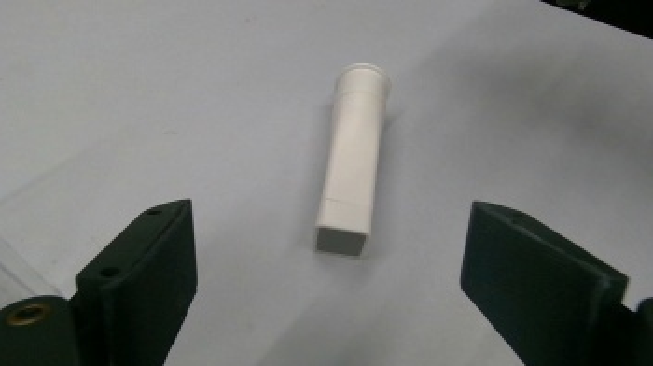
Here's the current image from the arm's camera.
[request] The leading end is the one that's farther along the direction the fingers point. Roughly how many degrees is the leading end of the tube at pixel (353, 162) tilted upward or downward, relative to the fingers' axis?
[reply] Up by 42 degrees.
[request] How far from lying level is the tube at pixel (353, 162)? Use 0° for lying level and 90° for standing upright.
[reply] 4 degrees.
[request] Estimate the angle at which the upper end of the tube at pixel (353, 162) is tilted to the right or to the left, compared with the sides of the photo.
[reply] Right by 10 degrees.
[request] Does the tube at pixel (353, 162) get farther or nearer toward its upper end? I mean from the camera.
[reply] Farther.
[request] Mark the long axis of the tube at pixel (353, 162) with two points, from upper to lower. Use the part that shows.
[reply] (369, 64) and (337, 253)
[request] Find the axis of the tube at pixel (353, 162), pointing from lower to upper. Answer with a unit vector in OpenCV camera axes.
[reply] x=0.16, y=-0.79, z=0.59
